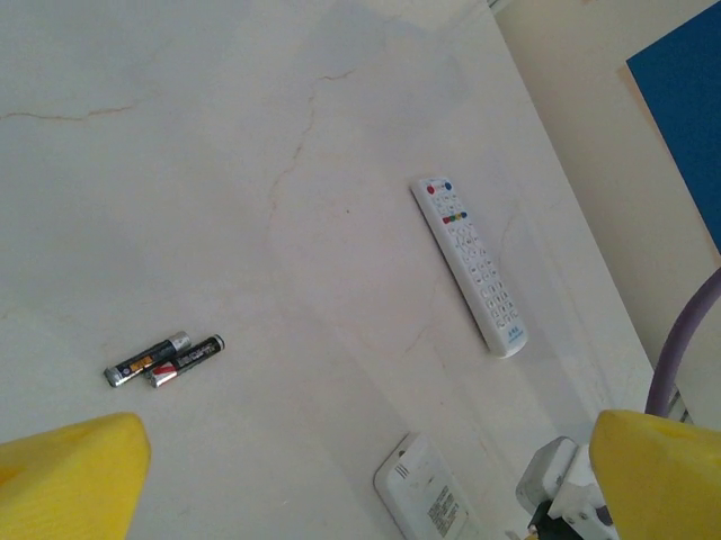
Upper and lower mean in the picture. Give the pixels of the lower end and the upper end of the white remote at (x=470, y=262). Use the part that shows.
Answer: (x=516, y=352) and (x=425, y=176)
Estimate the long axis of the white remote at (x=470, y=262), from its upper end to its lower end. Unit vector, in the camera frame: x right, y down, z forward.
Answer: [0.44, 0.89, -0.09]
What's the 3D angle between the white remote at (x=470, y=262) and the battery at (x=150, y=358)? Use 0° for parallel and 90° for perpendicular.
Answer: 84 degrees
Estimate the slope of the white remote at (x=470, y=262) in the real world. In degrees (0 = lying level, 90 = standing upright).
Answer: 2 degrees
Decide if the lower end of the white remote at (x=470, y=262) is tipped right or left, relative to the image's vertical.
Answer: right
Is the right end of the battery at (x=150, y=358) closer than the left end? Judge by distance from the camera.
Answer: no
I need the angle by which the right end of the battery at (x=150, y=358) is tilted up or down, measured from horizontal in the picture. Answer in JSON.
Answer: {"direction": "up", "degrees": 27}
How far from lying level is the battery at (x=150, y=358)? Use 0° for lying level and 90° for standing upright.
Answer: 1 degree
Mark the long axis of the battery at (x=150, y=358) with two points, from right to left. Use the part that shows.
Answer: (x=189, y=338) and (x=107, y=380)
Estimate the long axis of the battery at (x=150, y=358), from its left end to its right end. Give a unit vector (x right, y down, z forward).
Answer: [0.62, -0.35, 0.71]
